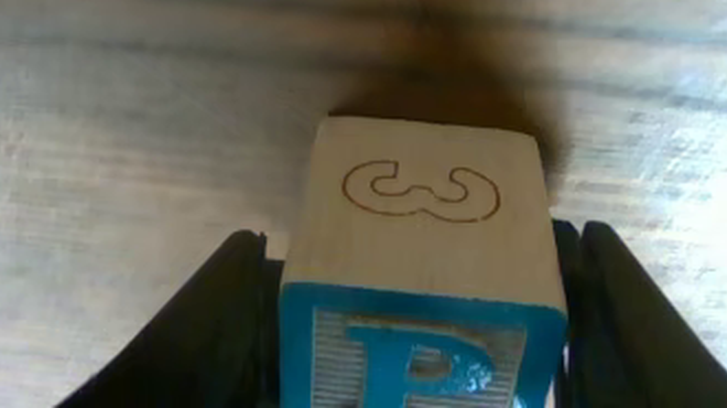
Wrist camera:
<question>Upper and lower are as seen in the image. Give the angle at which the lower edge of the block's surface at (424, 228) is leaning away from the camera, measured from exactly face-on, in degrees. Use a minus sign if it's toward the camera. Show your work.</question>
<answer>Normal (right, down, forward): (0.02, -0.70, -0.71)
Result: -43</answer>
